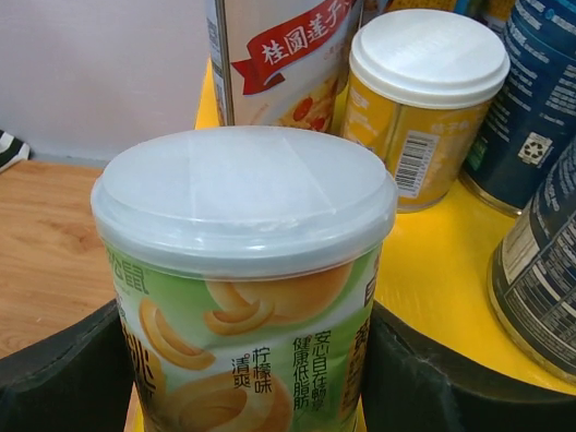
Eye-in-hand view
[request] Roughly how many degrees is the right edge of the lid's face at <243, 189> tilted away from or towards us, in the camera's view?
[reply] 0 deg
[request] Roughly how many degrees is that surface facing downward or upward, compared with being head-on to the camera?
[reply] 64 deg up
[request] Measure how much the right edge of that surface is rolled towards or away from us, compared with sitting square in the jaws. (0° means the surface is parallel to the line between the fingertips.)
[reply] 2 deg away
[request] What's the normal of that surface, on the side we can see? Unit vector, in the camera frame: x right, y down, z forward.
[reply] x=0.06, y=-0.87, z=-0.50
